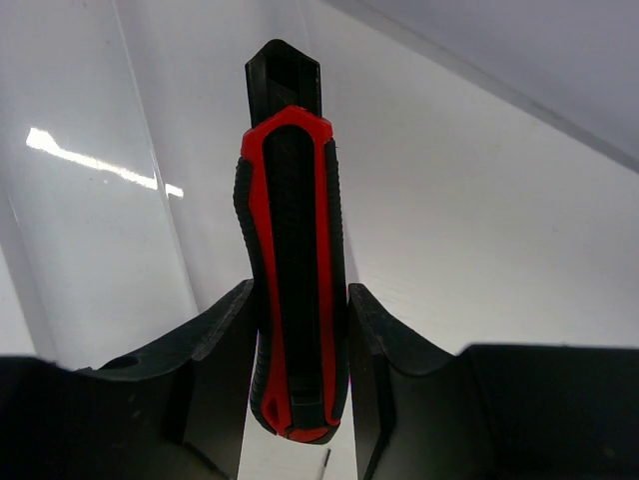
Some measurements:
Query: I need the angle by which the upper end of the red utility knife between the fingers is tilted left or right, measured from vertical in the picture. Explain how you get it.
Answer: Ends: upper (279, 40); lower (308, 445)
Result: Left by 4 deg
